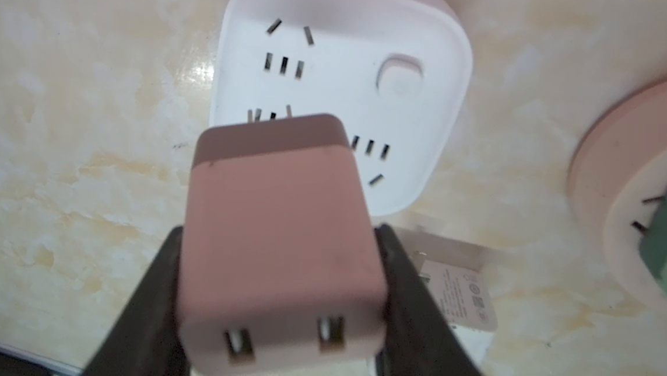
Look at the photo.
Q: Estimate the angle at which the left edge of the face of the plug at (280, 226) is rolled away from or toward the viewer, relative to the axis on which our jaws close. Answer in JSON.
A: {"direction": "away", "degrees": 5}
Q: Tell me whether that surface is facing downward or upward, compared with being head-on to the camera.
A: Up
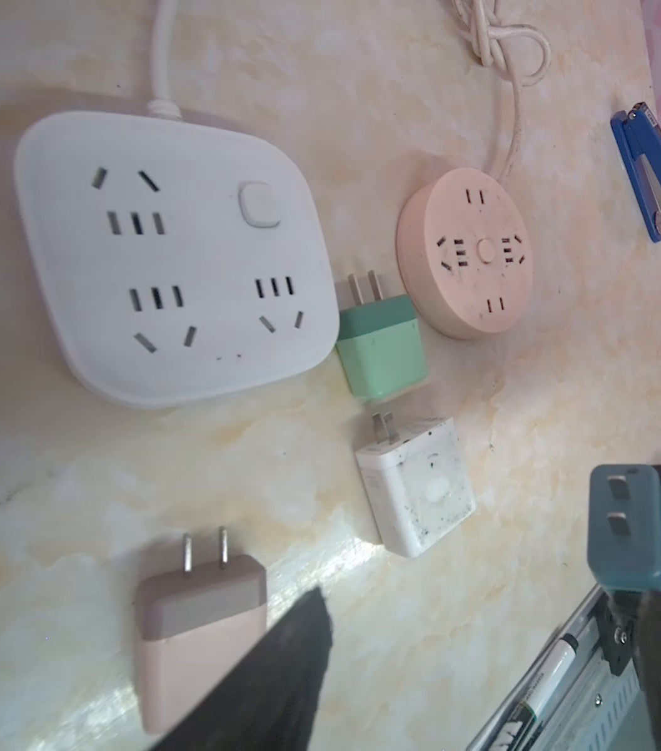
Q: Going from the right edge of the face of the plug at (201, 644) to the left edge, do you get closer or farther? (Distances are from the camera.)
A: Closer
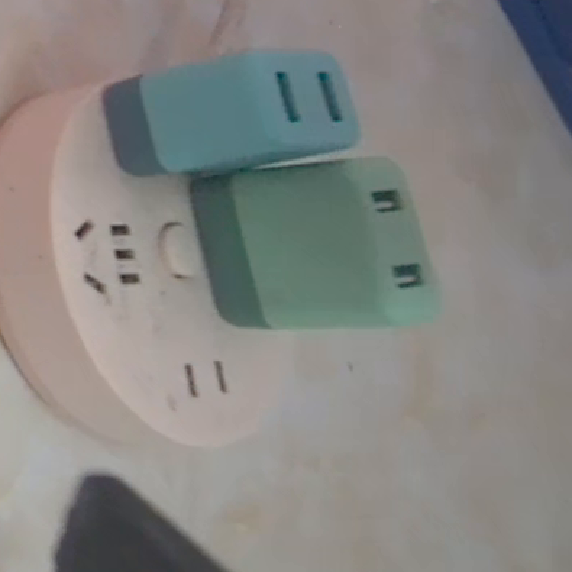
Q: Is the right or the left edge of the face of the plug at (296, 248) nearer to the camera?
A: Right
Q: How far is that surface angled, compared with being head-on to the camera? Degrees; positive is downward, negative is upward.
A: 8
